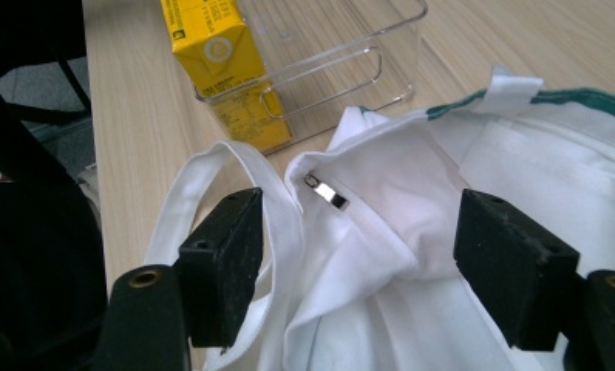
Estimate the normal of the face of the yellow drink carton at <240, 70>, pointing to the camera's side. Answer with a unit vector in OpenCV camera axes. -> x=0.35, y=0.78, z=-0.51
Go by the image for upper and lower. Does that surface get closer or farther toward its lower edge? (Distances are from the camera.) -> farther
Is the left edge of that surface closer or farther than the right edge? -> closer
